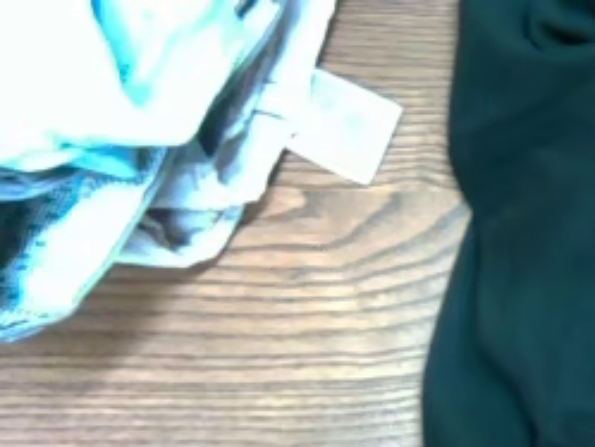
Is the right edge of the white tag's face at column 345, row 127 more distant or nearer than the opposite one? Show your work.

Normal (right, down, forward): [-0.21, -0.27, -0.94]
Result: nearer

